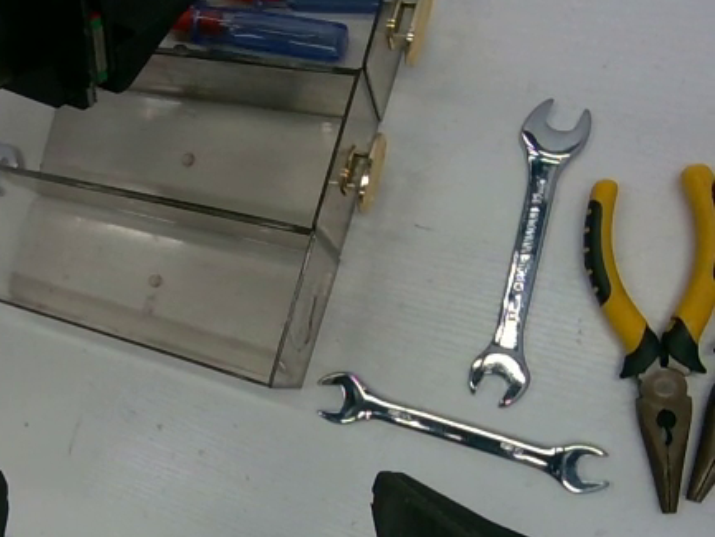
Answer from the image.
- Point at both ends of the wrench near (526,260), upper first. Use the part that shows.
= (562,99) and (494,405)
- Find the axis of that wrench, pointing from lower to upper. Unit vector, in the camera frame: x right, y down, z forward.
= (0.19, -0.97, 0.17)
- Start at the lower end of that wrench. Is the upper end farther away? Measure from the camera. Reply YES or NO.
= YES
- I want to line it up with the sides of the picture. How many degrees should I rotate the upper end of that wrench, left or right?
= turn it 13 deg left
